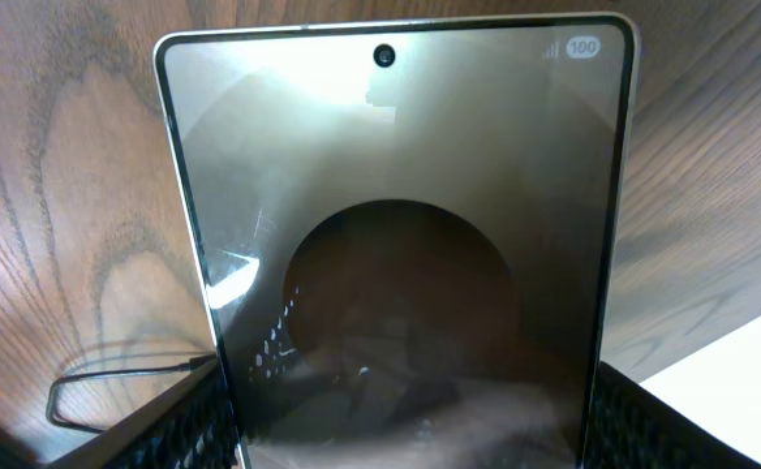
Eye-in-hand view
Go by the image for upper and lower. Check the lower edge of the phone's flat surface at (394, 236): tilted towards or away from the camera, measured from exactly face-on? Away.
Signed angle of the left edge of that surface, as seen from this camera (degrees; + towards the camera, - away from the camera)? -4
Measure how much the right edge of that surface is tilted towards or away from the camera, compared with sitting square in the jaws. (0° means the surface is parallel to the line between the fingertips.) Towards by 1°.
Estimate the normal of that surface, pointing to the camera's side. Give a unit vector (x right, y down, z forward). (-0.10, 0.31, -0.94)
